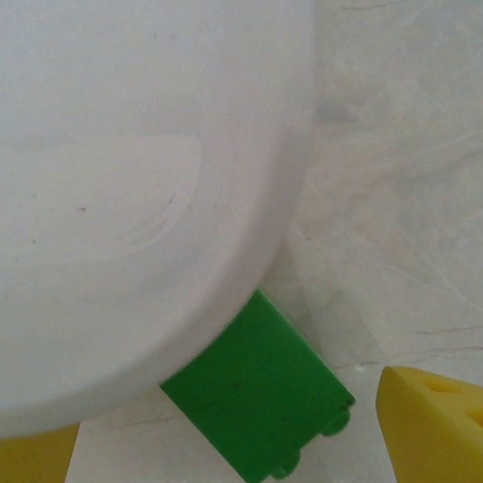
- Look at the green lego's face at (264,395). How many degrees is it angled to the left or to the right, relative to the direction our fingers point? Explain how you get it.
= Normal (right, down, forward): [-0.01, -0.02, -1.00]
Fingers: [-0.04, -0.45, 0.89]
Result: Left by 3°.
